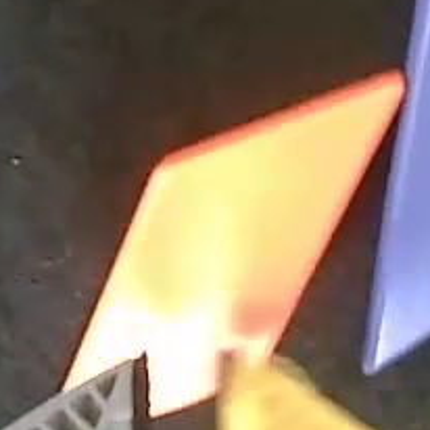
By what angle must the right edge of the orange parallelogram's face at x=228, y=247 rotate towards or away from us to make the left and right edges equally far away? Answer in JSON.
{"turn": "away", "degrees": 4}

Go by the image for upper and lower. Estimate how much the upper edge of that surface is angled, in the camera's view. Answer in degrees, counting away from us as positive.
-22

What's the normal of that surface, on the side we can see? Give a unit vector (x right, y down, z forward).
(-0.08, 0.34, -0.94)

